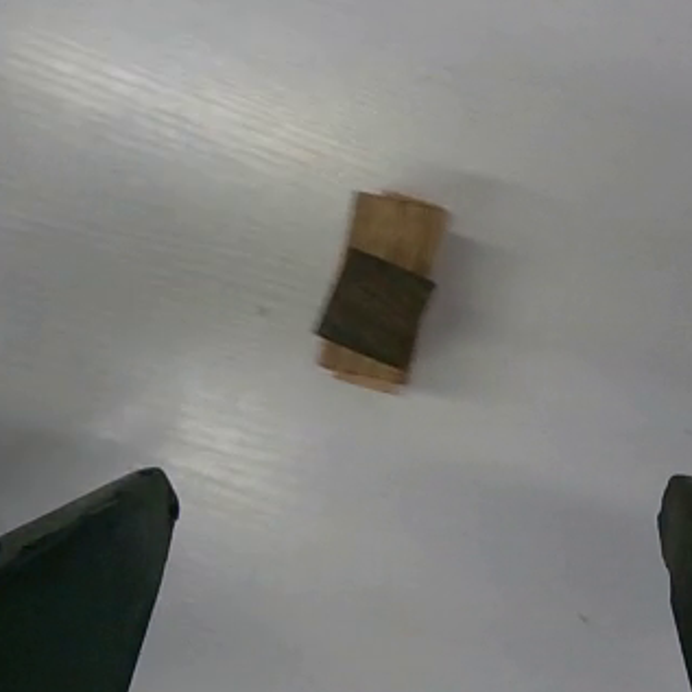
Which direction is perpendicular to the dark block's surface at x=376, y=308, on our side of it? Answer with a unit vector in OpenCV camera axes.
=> [-0.08, 0.09, -0.99]
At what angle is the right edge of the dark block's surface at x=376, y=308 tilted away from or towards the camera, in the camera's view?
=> Towards by 3°
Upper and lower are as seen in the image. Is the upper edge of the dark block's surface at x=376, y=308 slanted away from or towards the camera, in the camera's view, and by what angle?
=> Towards by 3°
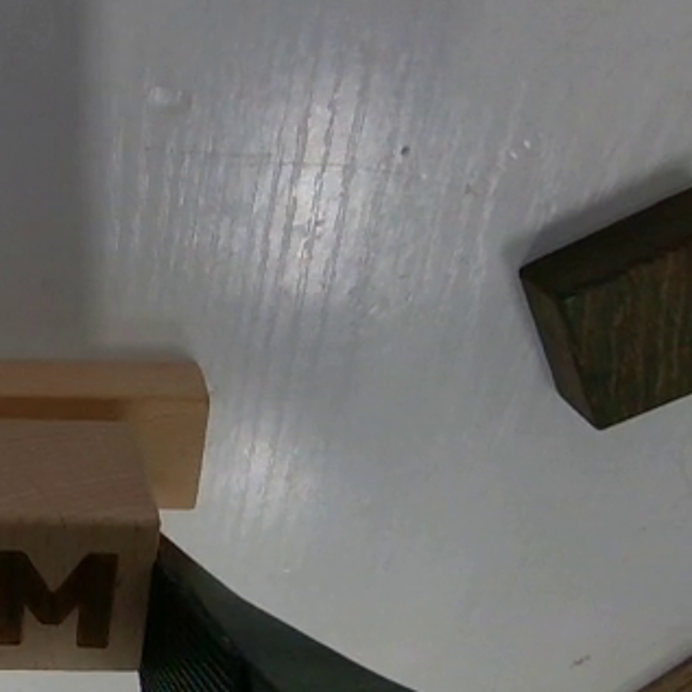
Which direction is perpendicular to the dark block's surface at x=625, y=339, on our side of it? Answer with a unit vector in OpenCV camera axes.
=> [0.24, 0.46, -0.86]
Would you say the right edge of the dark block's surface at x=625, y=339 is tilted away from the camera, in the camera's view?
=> Yes
